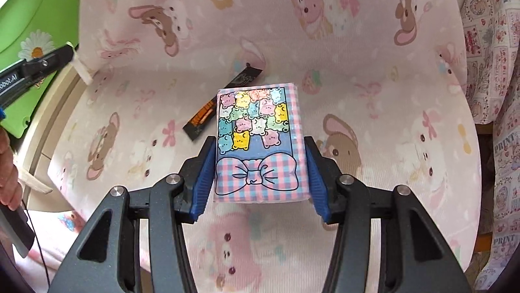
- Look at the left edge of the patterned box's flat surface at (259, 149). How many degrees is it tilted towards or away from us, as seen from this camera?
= 7 degrees away from us.
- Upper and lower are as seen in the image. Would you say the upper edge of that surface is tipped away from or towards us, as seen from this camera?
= Away from us.
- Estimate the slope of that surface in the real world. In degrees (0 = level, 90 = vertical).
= 5 degrees.
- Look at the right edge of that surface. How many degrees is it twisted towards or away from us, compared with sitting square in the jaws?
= 7 degrees towards us.
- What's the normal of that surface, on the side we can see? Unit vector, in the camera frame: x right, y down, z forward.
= x=-0.12, y=-0.29, z=-0.95
